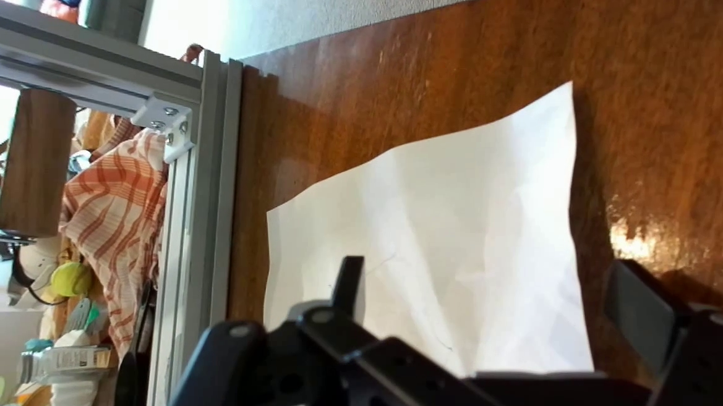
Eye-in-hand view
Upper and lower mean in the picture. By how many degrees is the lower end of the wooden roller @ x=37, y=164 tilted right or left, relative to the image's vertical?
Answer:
Left by 10°
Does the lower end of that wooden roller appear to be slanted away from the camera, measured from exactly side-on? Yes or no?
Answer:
No
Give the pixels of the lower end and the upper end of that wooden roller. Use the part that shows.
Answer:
x=24, y=237 and x=50, y=91
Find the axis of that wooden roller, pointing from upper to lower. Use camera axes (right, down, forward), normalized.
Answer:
(-0.07, 0.98, -0.19)
